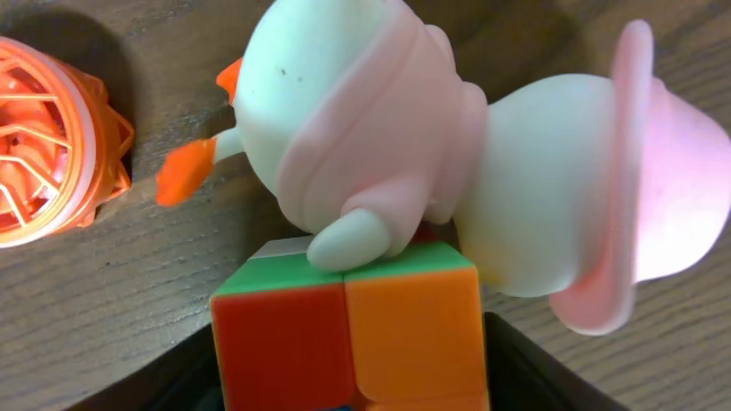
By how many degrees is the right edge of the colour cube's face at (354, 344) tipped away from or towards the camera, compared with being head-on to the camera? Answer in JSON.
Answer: {"direction": "towards", "degrees": 1}
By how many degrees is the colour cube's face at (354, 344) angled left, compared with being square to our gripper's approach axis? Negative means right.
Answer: 0
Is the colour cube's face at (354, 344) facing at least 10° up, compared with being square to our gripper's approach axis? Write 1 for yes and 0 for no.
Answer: 1
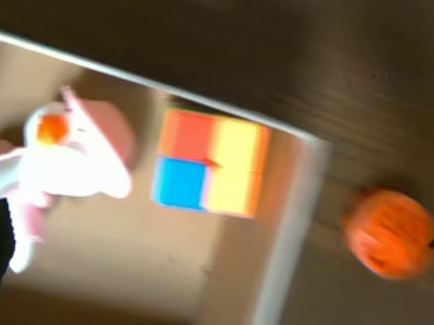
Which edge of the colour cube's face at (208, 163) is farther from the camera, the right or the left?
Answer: right
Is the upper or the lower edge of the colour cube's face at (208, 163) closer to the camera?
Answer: upper
